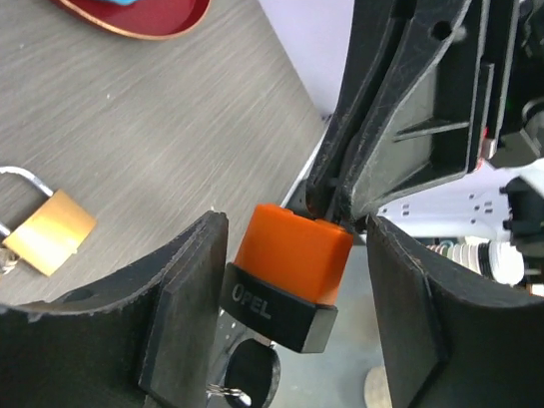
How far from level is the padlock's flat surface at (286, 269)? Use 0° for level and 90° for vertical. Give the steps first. Normal (right, down, forward): [-0.39, -0.23, -0.89]
Up: [0.76, -0.11, -0.64]
Result: 73°
